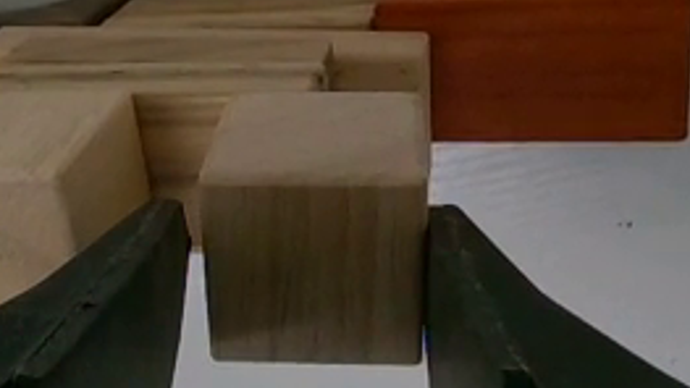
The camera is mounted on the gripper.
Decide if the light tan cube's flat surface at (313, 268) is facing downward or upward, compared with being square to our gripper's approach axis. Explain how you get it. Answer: Normal (right, down, forward): (-0.04, 0.52, -0.85)
Fingers: (0.00, -0.82, 0.57)
Result: Up.
